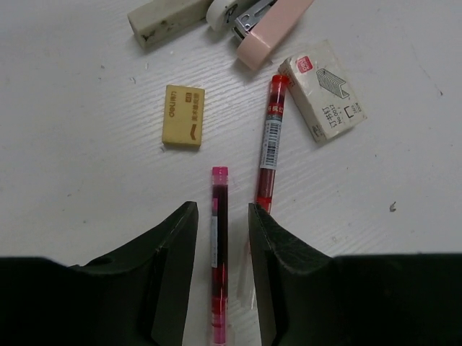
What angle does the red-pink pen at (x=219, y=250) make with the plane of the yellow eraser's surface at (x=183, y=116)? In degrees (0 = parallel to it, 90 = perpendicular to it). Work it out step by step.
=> Ends: lower (x=219, y=345); upper (x=220, y=166)
Axis, upper to lower (right, down, forward): [-0.01, 1.00, -0.05]
Other normal: [0.11, -0.04, -0.99]
Result: 1 deg
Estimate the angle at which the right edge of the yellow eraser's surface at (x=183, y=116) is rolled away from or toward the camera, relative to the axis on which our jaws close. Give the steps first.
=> Normal (right, down, forward): [0.11, -0.04, -0.99]
Line between the fingertips: [1.00, -0.01, -0.01]
Result: Away from the camera by 7 deg
